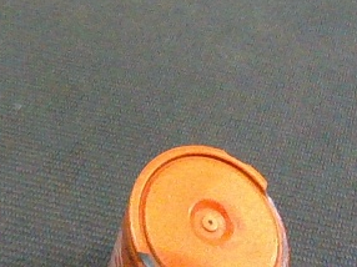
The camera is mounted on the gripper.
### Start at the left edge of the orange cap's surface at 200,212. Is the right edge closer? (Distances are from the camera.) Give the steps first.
Normal (right, down, forward): x=0.24, y=-0.48, z=-0.84
Result: no

